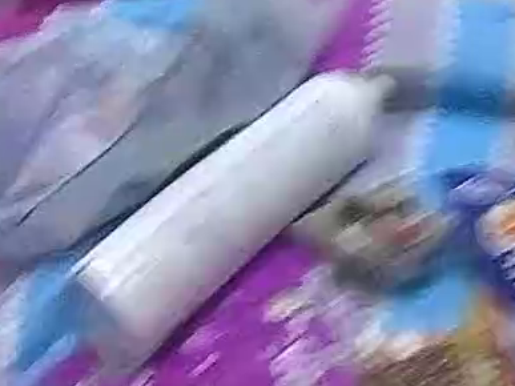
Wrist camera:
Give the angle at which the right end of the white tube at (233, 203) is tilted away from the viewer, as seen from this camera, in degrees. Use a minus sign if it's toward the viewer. 31
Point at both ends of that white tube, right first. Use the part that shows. (387, 77) and (91, 339)
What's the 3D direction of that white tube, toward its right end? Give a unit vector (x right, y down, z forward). (0.68, -0.53, 0.52)
